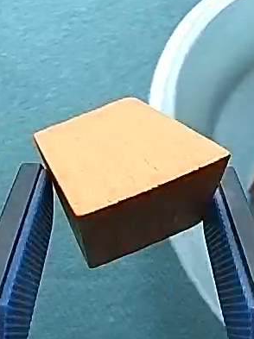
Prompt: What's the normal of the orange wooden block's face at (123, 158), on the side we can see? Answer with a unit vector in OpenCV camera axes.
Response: x=-0.15, y=-0.84, z=-0.52

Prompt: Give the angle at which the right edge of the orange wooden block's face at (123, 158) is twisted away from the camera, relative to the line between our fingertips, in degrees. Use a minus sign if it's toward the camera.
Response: -10

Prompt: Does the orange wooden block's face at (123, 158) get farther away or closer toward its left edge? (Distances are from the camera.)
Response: farther away

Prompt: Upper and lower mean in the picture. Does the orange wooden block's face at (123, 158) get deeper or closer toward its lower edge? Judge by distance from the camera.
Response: closer

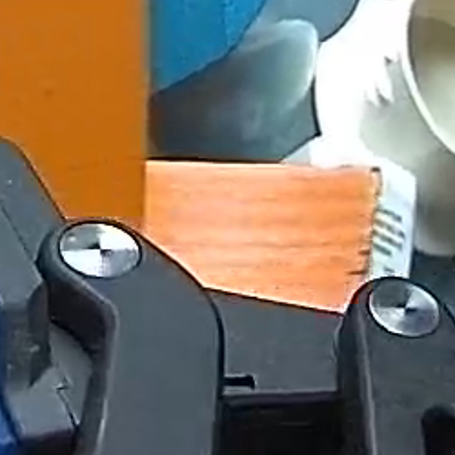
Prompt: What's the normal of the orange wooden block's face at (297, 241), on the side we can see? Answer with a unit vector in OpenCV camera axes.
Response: x=-0.02, y=-0.48, z=-0.88

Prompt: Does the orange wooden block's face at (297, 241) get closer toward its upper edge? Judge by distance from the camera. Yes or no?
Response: no

